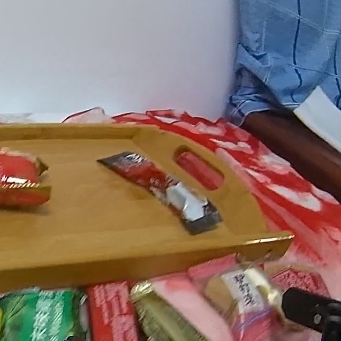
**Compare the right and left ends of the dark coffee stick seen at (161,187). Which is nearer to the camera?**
right

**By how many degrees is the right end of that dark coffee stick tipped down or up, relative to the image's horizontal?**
35 deg down

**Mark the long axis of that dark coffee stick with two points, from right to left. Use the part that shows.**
(216,228) and (104,149)

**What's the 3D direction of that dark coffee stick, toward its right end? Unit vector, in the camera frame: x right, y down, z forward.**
x=0.64, y=0.37, z=-0.67

